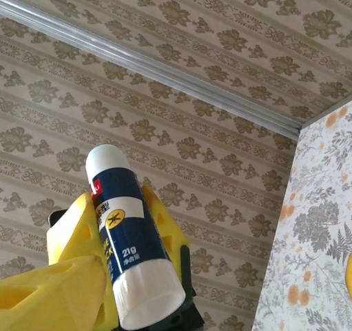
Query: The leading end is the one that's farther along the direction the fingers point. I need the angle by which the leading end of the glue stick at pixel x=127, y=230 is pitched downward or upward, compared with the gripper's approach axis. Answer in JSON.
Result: {"direction": "up", "degrees": 21}
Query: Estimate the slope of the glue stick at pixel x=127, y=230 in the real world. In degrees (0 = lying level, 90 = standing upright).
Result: 32 degrees
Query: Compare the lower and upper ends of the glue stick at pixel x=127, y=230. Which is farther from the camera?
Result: Upper
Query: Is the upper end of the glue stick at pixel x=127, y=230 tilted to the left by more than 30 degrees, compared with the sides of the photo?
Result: No
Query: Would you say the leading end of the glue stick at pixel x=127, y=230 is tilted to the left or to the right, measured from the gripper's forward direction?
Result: Left
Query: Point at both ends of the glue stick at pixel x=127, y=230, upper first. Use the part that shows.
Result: x=101, y=145 and x=156, y=322
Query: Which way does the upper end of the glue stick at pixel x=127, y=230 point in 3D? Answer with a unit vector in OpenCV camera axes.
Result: (-0.35, -0.64, 0.69)
